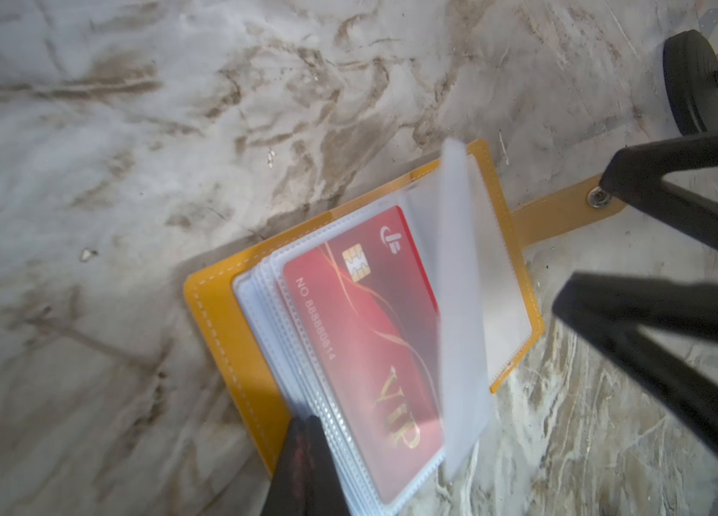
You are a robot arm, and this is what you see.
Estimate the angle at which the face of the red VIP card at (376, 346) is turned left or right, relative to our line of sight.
38° right.

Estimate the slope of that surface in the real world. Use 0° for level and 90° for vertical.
1°.

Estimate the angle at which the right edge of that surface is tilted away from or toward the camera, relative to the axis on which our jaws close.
24° away.

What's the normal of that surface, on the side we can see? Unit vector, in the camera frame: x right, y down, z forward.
x=0.57, y=-0.10, z=-0.81

